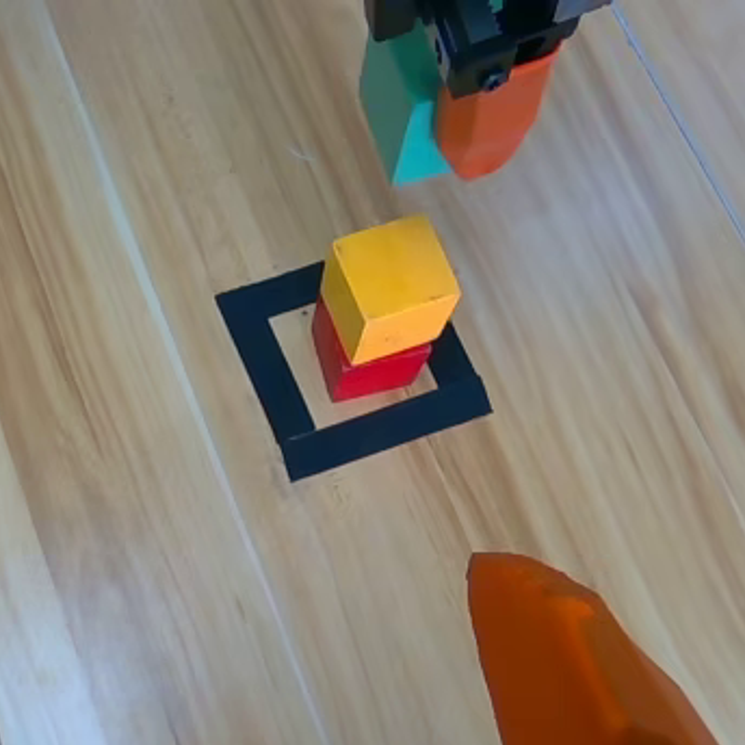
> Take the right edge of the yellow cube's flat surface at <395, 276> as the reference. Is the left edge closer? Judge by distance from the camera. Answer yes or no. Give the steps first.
Normal (right, down, forward): [0.12, -0.40, -0.91]
Result: Yes.
